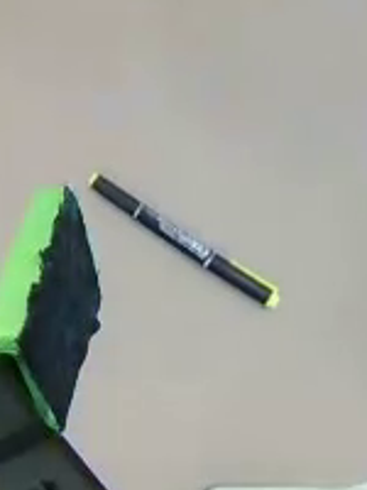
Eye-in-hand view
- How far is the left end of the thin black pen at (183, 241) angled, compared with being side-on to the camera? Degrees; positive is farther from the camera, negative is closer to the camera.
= 2
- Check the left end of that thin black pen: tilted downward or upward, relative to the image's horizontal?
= up
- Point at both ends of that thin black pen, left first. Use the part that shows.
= (91, 178) and (277, 302)
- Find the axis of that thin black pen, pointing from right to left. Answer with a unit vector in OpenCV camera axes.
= (-0.83, -0.56, 0.04)
